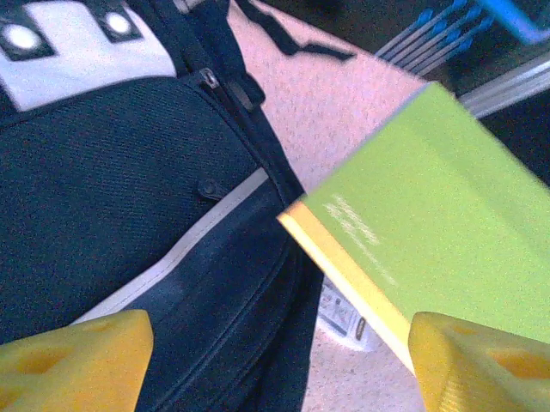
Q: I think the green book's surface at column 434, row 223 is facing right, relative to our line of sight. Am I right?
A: yes
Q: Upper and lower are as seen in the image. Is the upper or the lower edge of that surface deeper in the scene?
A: upper
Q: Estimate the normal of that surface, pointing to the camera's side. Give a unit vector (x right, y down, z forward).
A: (0.35, -0.33, -0.88)
